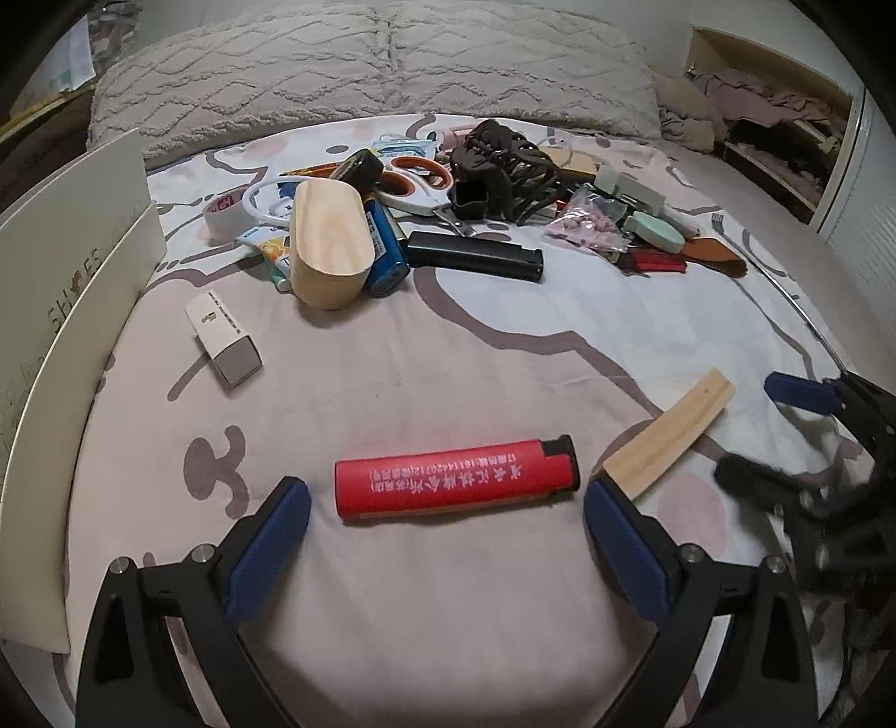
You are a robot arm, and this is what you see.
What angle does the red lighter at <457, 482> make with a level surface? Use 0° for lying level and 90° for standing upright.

3 deg

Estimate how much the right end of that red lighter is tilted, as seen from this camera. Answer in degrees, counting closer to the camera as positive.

-5

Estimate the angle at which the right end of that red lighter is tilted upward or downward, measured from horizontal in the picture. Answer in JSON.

{"direction": "up", "degrees": 7}

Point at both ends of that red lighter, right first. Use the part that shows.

<578, 462> and <334, 494>

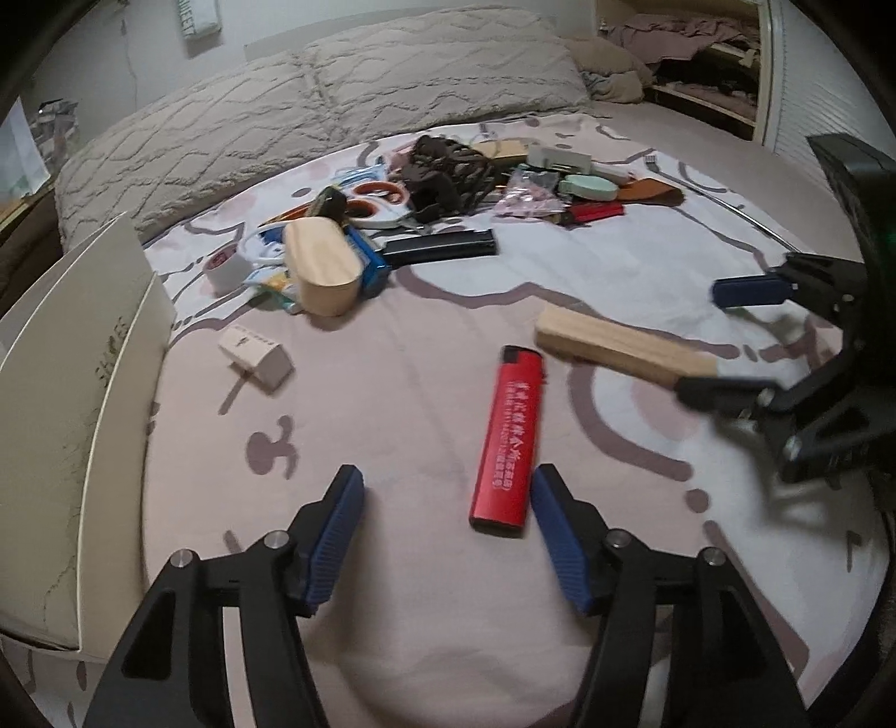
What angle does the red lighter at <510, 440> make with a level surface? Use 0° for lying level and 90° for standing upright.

2 deg

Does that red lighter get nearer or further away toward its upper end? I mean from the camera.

further away

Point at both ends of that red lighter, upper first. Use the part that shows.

<524, 347> and <492, 532>

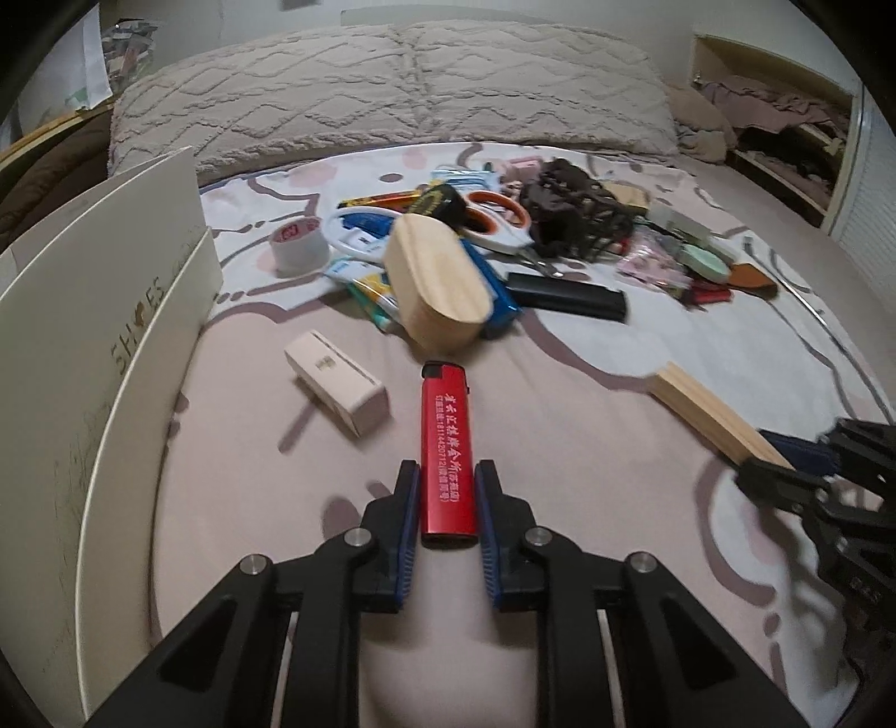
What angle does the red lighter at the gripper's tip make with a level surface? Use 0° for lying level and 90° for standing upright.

1 deg

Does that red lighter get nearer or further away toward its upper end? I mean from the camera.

further away

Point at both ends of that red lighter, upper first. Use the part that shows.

<443, 361> and <449, 547>

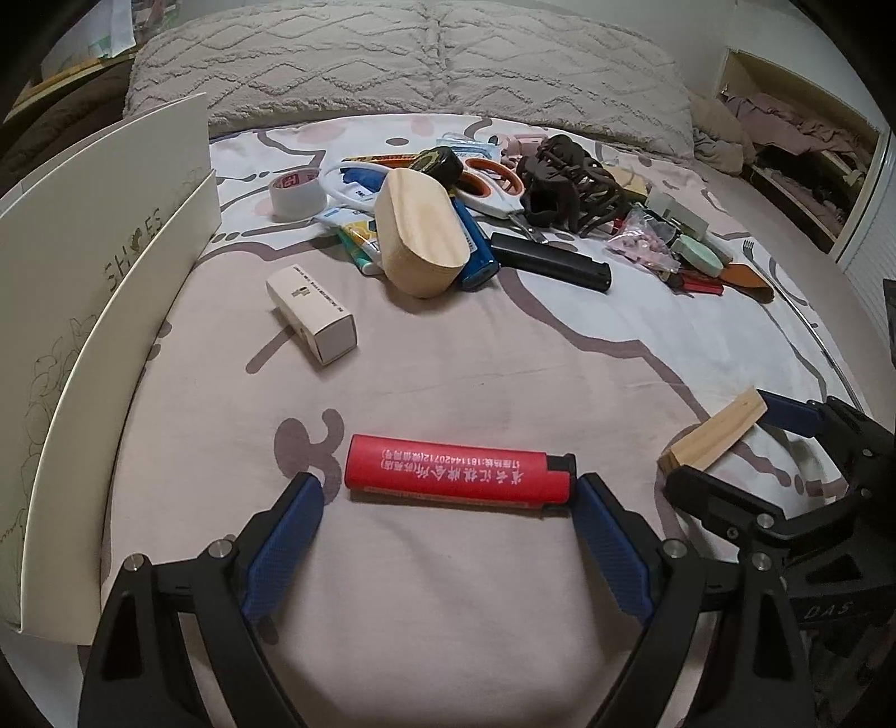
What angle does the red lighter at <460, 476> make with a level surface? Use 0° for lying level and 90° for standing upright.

1 deg

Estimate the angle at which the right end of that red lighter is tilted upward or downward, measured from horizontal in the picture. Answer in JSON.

{"direction": "down", "degrees": 7}

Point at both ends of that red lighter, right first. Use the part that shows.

<575, 486> and <346, 459>

